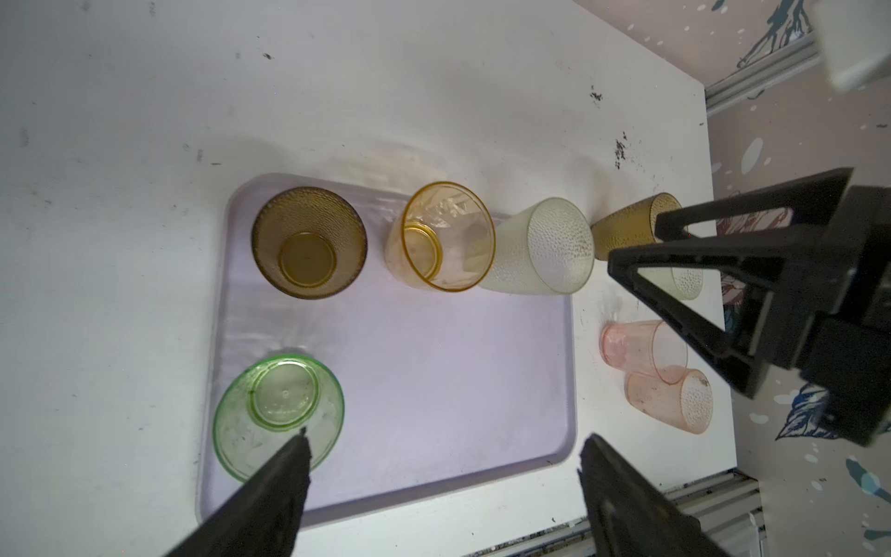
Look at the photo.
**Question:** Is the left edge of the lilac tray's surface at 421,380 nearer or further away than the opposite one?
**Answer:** Nearer.

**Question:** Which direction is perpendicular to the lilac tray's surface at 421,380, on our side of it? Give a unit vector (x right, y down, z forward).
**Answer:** x=0.44, y=-0.10, z=-0.89

